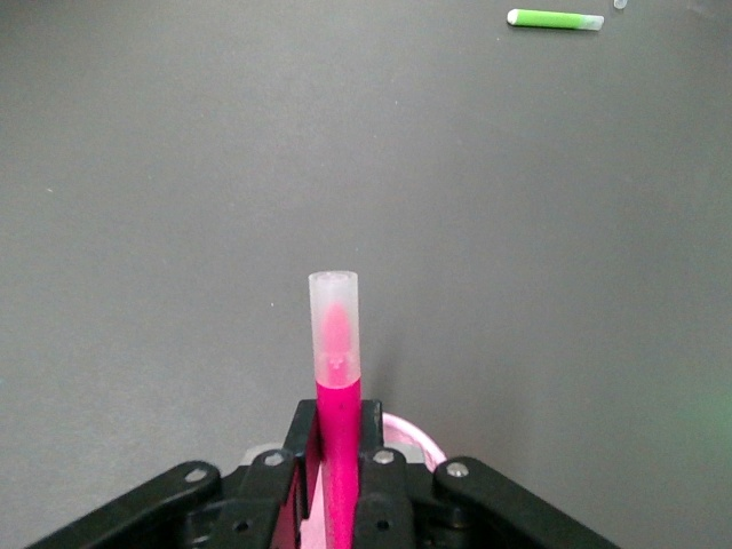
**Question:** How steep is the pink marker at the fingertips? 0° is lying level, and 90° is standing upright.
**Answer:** 33 degrees.

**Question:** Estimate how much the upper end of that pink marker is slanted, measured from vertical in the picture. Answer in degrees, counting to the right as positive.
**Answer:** -1

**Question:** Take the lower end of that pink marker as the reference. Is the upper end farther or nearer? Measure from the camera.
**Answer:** Nearer.

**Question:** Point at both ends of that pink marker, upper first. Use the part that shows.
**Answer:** (x=335, y=271) and (x=342, y=548)

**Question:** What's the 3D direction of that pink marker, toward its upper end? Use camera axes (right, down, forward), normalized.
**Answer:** (-0.01, -0.99, -0.16)

